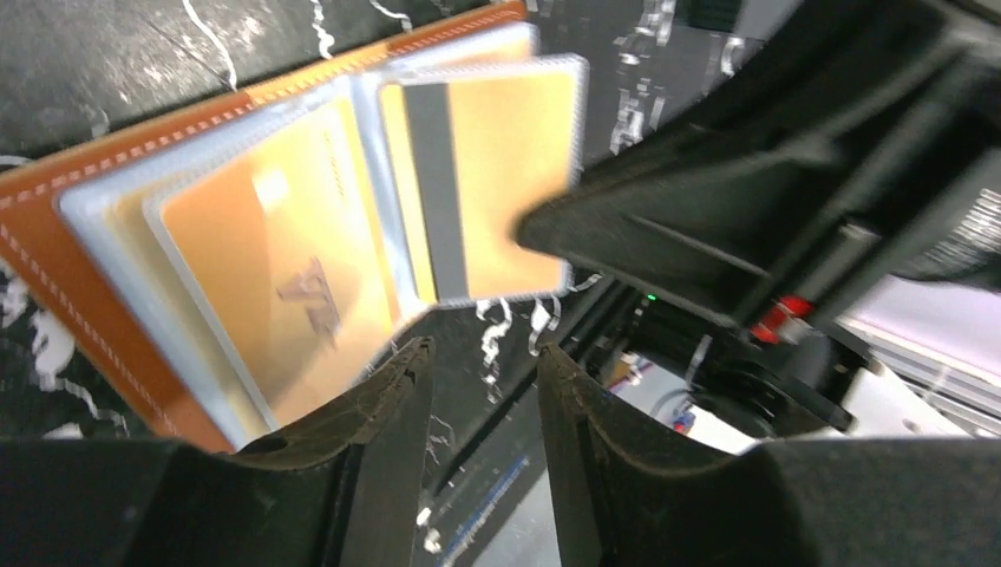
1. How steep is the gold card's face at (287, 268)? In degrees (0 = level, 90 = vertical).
10 deg
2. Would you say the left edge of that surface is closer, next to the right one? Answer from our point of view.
Yes
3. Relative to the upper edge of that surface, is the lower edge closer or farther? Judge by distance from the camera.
Farther
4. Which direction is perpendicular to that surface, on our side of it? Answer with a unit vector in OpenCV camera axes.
x=0.86, y=0.30, z=-0.42
